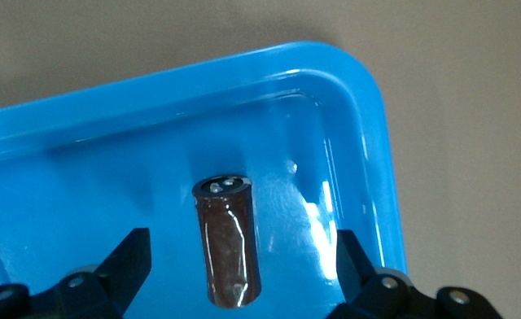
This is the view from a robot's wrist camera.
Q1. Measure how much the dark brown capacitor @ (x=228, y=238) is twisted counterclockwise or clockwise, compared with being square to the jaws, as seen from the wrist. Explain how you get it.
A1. Ends: lower (x=235, y=308); upper (x=222, y=176)
Axis, upper to lower (right, down, forward): (0.08, 0.97, 0.24)
Fingers: (0.01, -0.19, 0.98)
Result: 3 deg counterclockwise.

